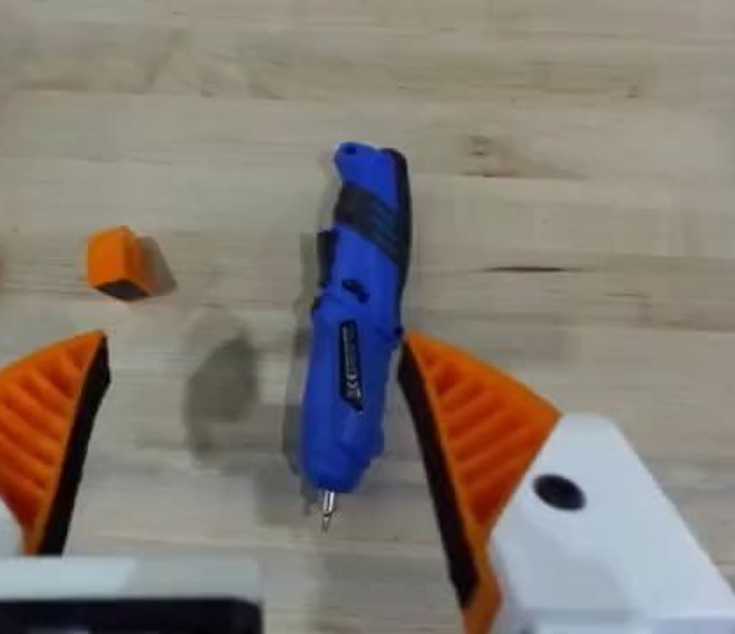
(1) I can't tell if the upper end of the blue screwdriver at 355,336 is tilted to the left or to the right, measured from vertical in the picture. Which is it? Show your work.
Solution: Ends: upper 385,146; lower 324,529
Result: Right.
